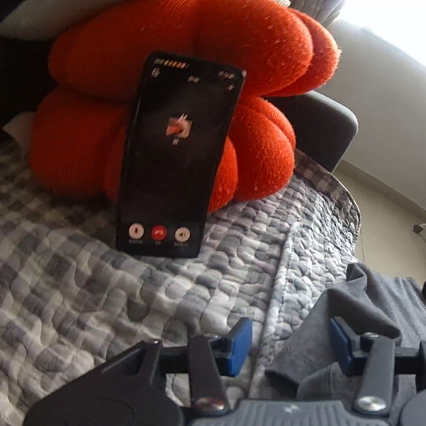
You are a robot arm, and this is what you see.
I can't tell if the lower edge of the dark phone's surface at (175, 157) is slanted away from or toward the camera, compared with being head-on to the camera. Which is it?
Away
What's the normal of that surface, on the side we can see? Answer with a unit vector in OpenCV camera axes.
(0.18, 0.39, -0.90)
